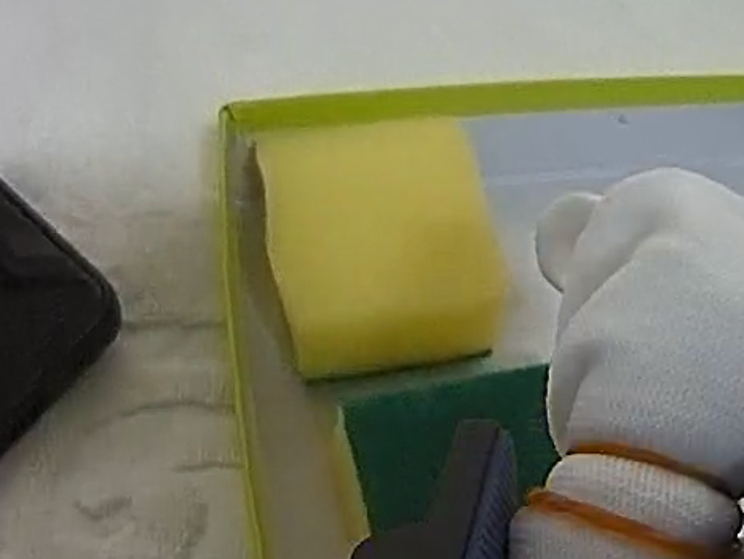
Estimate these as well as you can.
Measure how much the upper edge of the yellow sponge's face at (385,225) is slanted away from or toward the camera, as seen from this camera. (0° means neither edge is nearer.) Away by 41°.
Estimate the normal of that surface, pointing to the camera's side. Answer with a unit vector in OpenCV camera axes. [0.00, -0.62, -0.79]
